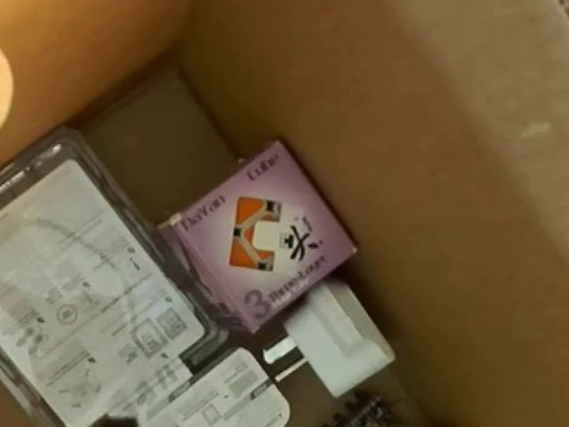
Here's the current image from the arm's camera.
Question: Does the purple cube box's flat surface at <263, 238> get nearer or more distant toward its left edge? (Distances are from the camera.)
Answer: nearer

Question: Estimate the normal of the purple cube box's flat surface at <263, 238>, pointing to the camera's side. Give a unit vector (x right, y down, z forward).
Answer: x=0.28, y=-0.13, z=-0.95

